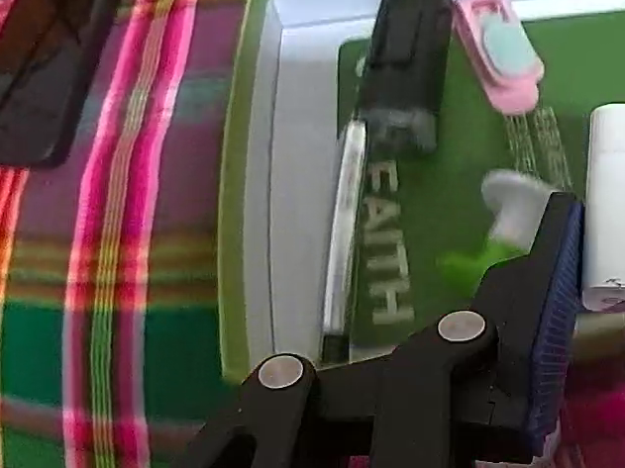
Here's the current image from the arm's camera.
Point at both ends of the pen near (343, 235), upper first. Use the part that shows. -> (360, 121) and (332, 350)
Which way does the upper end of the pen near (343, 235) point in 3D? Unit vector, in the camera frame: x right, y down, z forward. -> (0.17, -0.90, 0.40)
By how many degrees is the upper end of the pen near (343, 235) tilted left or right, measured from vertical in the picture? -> right by 7°
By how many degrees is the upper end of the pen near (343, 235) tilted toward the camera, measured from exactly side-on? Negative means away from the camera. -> -25
